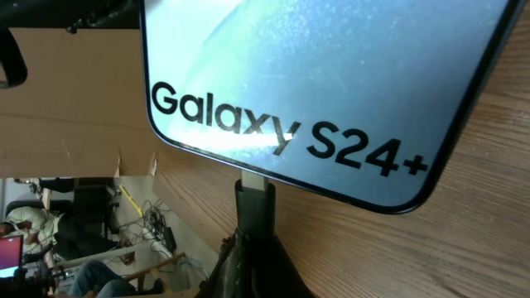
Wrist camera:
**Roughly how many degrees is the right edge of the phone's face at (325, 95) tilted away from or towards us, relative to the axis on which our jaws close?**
19 deg towards

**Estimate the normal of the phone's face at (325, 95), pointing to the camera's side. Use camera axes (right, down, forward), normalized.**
(-0.32, 0.29, -0.90)

